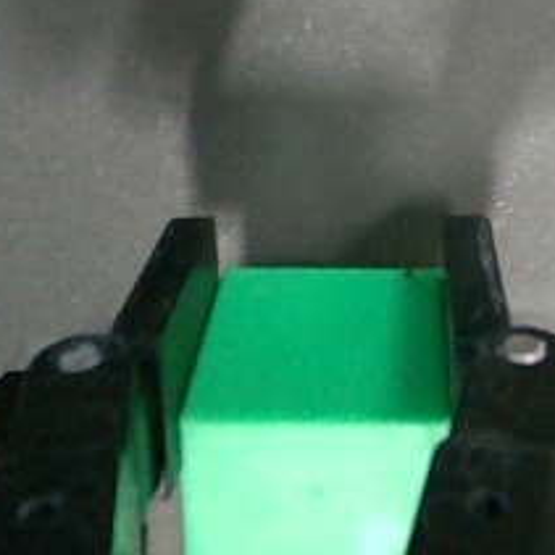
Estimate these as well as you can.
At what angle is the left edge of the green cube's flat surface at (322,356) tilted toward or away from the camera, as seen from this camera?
Away by 3°.

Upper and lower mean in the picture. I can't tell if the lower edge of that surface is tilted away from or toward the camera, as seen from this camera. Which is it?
Toward.

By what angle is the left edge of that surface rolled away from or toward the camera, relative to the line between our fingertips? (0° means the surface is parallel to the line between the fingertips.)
Toward by 1°.

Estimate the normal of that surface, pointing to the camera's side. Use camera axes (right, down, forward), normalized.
(-0.05, -0.82, -0.58)

